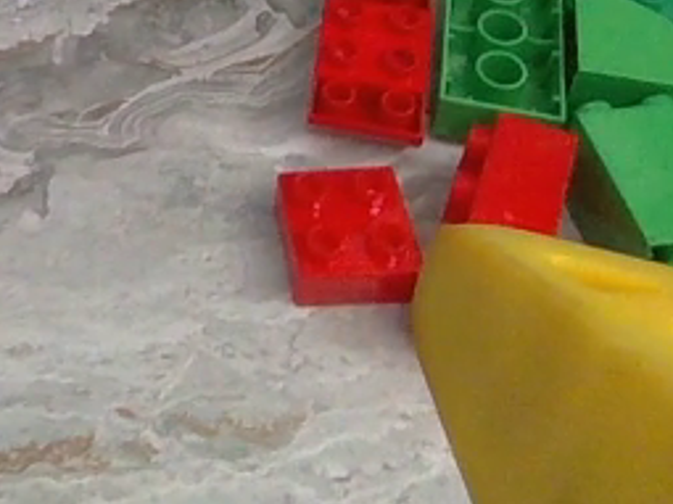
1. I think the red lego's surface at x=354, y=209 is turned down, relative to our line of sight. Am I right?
No.
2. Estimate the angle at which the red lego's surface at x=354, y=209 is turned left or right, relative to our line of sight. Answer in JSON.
{"direction": "right", "degrees": 6}
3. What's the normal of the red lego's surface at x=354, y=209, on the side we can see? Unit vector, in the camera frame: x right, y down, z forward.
x=0.09, y=-0.40, z=-0.91
